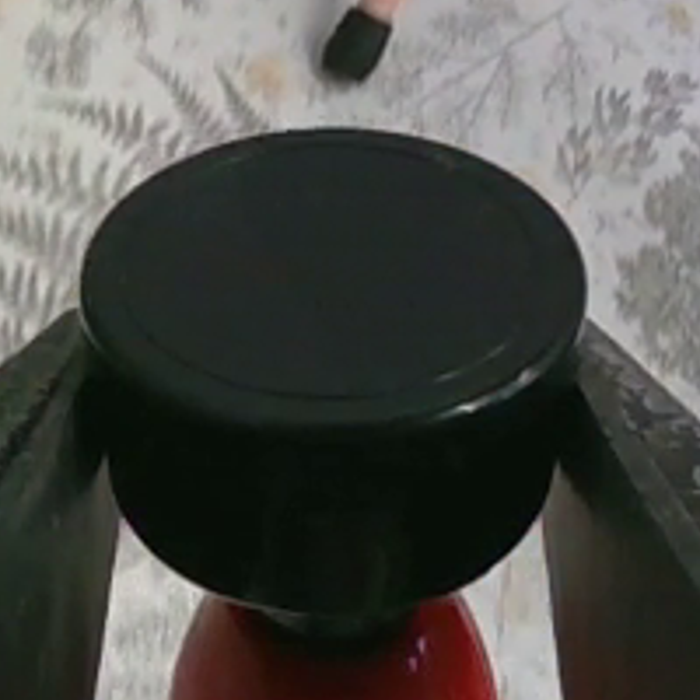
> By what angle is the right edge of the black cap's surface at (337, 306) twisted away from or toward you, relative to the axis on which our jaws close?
away from me by 1 degree
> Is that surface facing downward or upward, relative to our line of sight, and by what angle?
upward by 47 degrees
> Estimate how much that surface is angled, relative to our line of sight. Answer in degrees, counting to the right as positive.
1
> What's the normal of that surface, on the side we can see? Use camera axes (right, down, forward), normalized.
[0.02, -0.72, -0.70]
